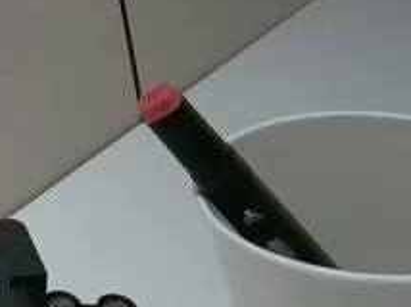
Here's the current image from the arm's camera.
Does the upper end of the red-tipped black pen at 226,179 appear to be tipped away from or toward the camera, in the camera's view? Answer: toward
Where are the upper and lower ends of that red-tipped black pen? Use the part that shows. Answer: 147,93 and 317,277
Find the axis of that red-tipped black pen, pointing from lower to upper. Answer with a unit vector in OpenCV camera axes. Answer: (-0.58, -0.70, -0.42)
